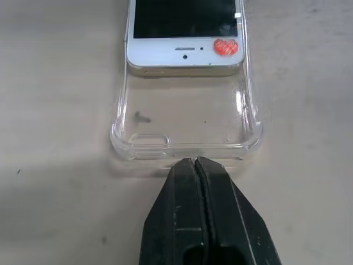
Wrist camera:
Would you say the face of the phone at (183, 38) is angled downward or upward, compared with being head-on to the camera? upward
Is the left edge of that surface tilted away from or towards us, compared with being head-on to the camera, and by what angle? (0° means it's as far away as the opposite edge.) 0 deg
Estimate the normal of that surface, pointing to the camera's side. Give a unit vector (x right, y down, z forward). (-0.02, -0.40, -0.92)
